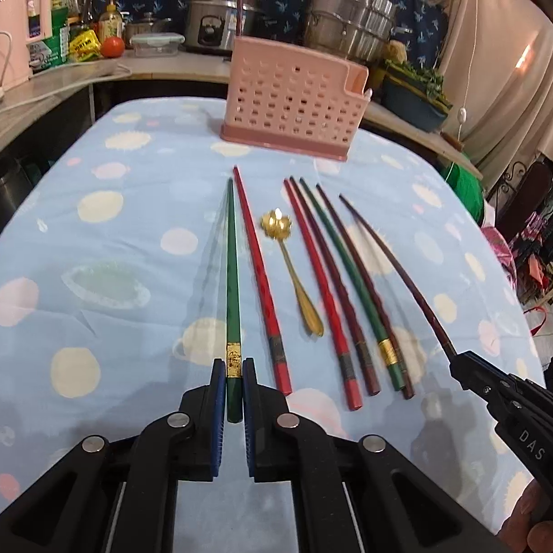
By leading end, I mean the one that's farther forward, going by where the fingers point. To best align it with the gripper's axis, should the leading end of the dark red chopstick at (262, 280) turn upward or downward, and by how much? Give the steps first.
Ends: upper (235, 166); lower (285, 395)
Axis, lower to upper (right, down, forward): x=-0.21, y=-0.80, z=0.56
Fingers: x=-0.16, y=-0.21, z=0.97
Result: Turn it 42 degrees down.
